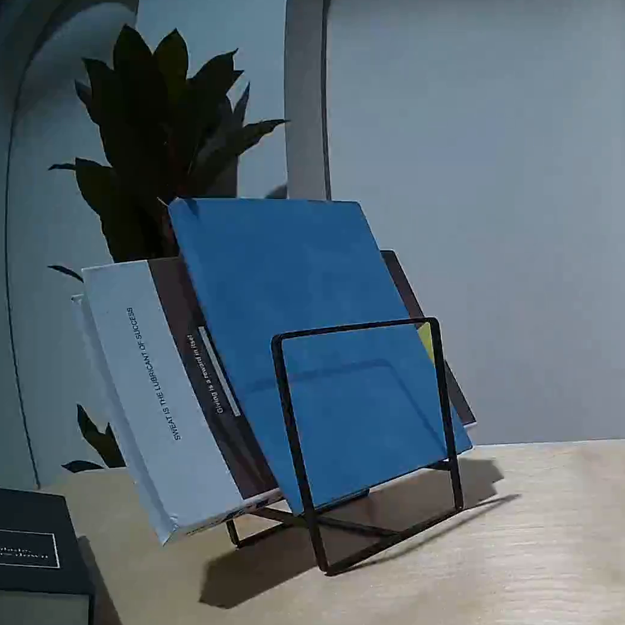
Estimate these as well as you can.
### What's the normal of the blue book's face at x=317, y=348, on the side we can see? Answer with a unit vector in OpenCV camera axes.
x=0.43, y=-0.49, z=-0.76

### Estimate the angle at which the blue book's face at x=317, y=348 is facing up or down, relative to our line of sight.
Up by 30 deg.

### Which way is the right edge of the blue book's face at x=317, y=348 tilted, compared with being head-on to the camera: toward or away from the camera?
Away.

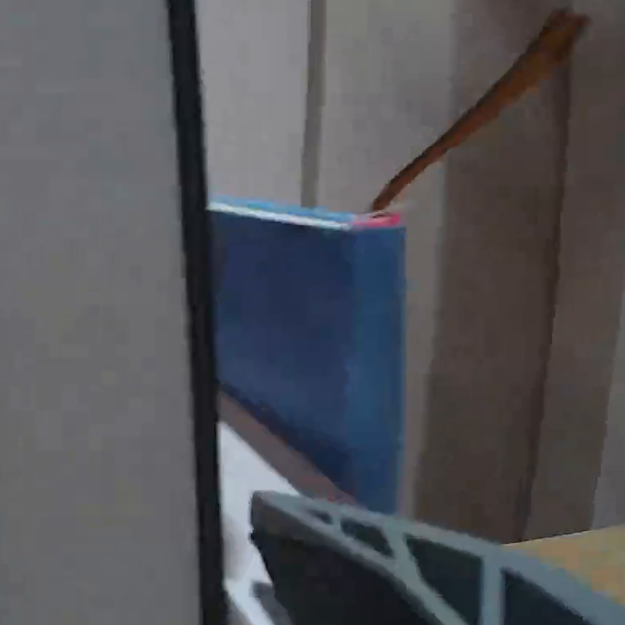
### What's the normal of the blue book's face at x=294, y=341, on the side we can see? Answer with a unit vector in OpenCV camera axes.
x=-0.76, y=0.13, z=-0.63

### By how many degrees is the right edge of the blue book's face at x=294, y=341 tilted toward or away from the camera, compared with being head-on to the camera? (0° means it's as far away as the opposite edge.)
Toward by 52 deg.

